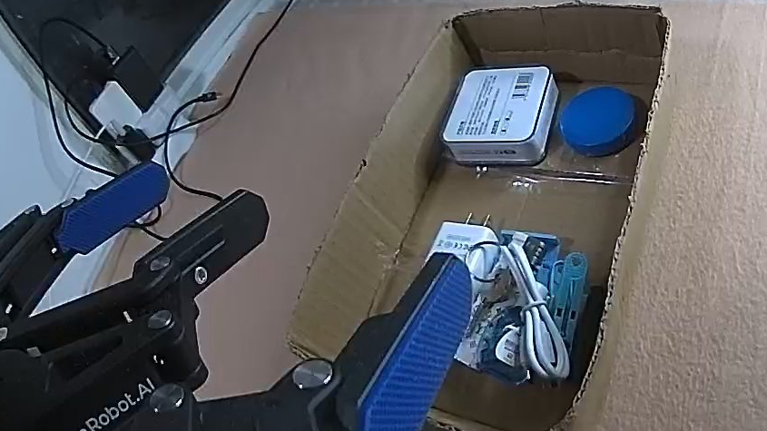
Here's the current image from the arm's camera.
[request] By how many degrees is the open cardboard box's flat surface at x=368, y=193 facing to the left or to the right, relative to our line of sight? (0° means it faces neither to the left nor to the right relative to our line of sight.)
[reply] to the right by 43°
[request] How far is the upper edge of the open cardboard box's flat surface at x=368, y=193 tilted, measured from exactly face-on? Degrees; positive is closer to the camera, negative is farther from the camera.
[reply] 6
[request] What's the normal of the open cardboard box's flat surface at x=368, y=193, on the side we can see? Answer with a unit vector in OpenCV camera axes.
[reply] (0.70, 0.09, -0.70)
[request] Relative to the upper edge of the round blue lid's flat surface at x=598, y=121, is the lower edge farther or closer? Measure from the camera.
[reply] closer
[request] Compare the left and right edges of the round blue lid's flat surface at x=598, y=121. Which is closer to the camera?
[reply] the right edge
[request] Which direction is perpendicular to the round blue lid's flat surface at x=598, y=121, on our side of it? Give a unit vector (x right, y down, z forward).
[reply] (-0.54, -0.49, -0.69)
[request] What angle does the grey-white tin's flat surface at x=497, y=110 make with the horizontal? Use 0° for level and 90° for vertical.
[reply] 1°
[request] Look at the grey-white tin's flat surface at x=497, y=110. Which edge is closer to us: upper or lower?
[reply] the lower edge
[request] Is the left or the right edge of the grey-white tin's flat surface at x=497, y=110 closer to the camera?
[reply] the right edge
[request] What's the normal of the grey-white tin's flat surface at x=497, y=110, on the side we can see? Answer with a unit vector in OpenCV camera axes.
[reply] (-0.50, -0.51, -0.70)
